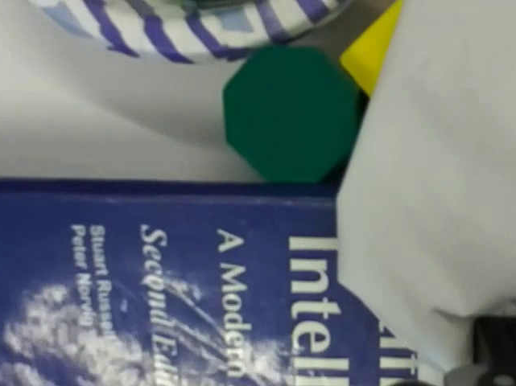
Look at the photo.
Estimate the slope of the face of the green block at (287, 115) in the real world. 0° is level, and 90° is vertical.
2 degrees.
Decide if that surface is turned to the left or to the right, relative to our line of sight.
Left.
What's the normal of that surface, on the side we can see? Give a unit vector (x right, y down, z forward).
x=-0.28, y=0.10, z=-0.95
